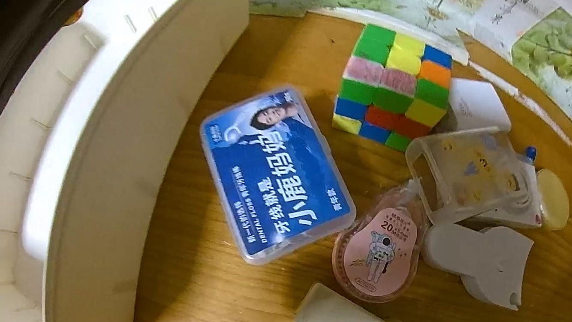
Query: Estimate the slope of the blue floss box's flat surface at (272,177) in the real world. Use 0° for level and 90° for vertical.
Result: 1°
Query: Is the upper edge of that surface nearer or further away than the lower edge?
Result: further away
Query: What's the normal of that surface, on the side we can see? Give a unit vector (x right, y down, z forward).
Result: [-0.08, -0.38, -0.92]
